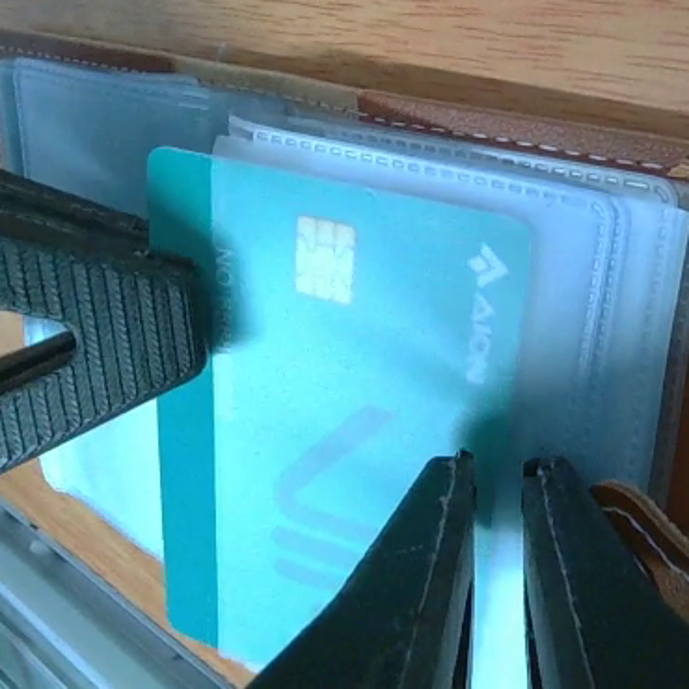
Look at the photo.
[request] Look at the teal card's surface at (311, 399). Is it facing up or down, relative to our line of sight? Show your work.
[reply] Normal (right, down, forward): (-0.55, 0.35, -0.76)
Result: down
